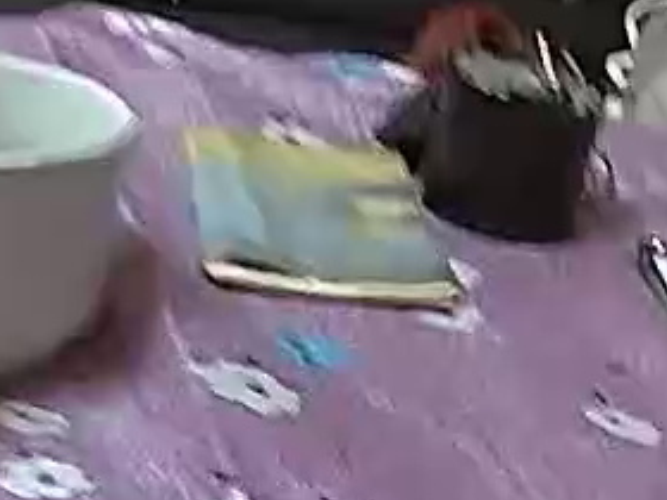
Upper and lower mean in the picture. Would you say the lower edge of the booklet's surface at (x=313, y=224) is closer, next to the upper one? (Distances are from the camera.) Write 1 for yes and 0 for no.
1
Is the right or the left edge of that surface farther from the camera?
right
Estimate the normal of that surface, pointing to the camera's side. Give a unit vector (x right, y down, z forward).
[0.23, -0.87, -0.44]
